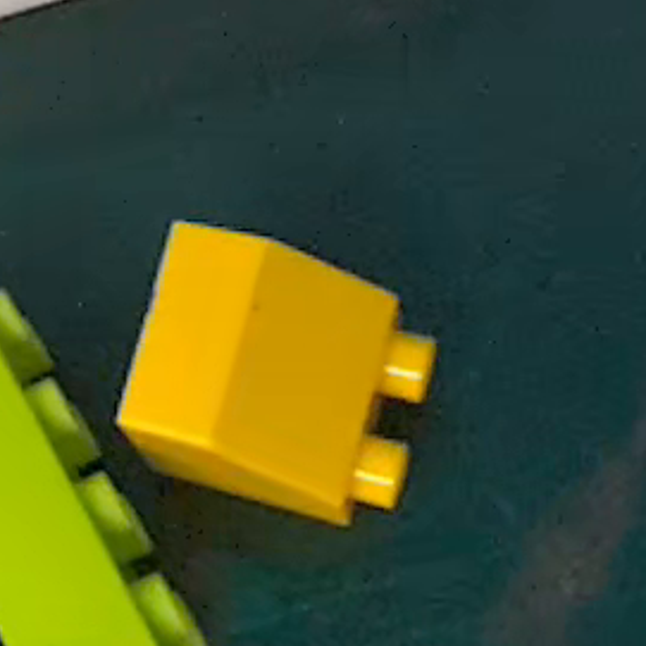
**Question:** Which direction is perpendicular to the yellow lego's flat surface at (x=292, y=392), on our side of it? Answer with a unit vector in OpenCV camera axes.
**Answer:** (0.64, -0.07, -0.76)

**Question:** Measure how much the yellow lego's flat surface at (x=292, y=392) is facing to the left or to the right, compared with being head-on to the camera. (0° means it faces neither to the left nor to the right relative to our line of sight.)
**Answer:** 39° to the right

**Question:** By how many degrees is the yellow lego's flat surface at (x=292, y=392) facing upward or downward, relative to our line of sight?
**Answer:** 3° upward

